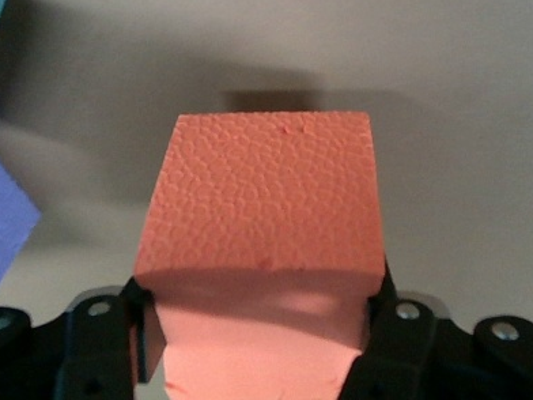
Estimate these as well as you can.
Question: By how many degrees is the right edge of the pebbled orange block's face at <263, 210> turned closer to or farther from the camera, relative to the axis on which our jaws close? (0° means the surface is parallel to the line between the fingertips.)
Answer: 1° farther from the camera

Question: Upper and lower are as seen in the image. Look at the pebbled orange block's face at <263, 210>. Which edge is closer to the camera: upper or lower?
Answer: the lower edge

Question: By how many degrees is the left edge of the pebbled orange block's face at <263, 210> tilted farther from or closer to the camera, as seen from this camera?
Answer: 4° farther from the camera

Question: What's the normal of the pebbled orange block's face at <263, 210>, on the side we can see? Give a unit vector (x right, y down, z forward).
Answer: (-0.05, -0.61, -0.79)

